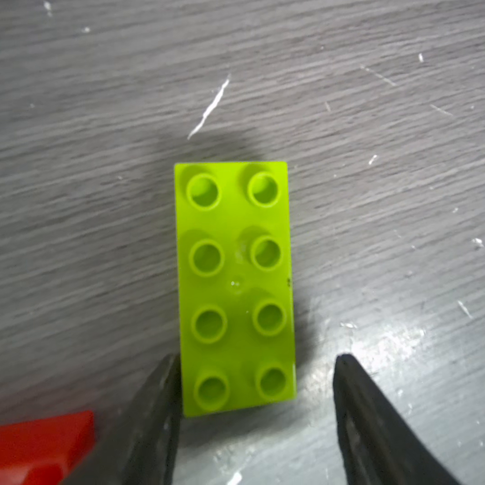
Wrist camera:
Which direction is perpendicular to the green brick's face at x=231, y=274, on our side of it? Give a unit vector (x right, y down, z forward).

(0.11, 0.10, -0.99)

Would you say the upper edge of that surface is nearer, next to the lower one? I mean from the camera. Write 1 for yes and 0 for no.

1

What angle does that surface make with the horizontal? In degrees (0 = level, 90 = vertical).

3 degrees

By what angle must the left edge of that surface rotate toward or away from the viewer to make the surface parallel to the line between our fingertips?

turn it away from the viewer by 8 degrees

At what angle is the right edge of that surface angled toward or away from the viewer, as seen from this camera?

away by 4 degrees

